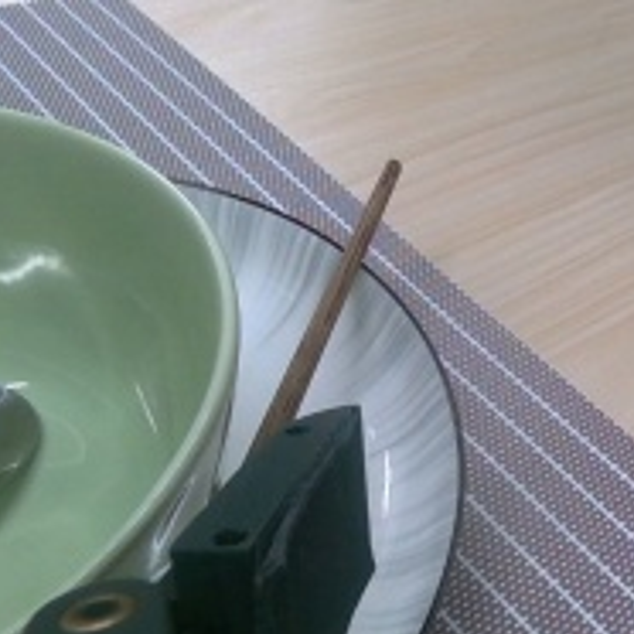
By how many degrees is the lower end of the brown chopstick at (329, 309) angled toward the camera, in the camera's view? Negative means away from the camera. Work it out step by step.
Ends: lower (262, 456); upper (396, 161)
Axis, upper to lower (right, down, forward): [-0.31, 0.67, -0.67]
Result: 46
